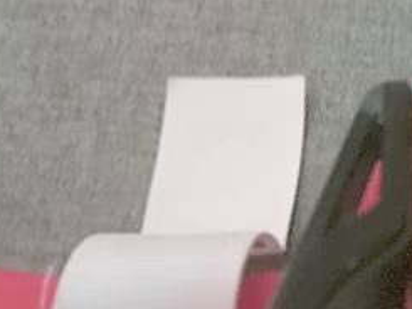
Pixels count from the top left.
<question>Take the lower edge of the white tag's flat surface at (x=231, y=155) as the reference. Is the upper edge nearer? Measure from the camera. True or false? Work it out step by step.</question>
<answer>Normal (right, down, forward): x=-0.25, y=-0.43, z=-0.87
Result: False.</answer>
